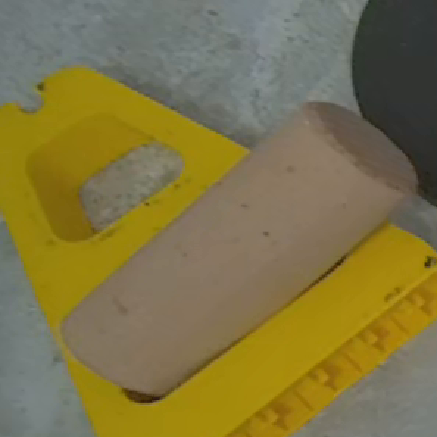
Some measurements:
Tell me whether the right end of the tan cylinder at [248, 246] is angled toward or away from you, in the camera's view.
Toward me
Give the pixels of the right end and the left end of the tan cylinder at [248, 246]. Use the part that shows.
[382, 132] and [99, 374]
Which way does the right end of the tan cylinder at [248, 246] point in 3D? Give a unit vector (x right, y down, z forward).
(0.60, -0.68, -0.42)
